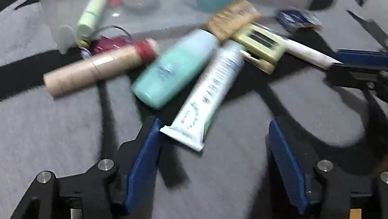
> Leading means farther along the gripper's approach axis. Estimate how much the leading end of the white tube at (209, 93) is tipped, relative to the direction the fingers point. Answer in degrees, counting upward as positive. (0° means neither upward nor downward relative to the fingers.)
33
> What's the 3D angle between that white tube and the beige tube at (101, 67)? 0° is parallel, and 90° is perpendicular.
32°
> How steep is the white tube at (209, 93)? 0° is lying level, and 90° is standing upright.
4°
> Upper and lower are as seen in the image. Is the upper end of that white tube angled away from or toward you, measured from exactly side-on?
Away
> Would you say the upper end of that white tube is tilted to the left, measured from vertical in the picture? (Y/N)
N
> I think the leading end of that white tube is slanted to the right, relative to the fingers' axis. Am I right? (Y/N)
Y
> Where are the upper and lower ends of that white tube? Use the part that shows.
(238, 43) and (180, 143)
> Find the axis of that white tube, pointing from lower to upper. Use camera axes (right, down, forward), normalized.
x=0.47, y=-0.78, z=0.41
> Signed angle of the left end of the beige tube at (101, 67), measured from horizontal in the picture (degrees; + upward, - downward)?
-21
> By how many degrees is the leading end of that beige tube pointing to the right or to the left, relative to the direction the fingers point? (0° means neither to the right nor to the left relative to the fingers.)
Right by 59°
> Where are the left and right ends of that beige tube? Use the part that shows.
(46, 90) and (158, 47)
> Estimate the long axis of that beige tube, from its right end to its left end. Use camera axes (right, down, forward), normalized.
x=-0.87, y=0.41, z=-0.28
